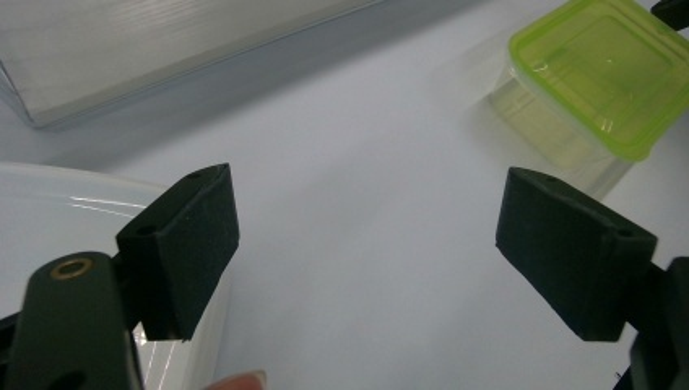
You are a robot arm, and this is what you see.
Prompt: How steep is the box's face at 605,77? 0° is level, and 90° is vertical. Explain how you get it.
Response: Normal (right, down, forward): x=0.14, y=-0.42, z=-0.90
Up: x=0.17, y=-0.43, z=-0.89
Result: 2°

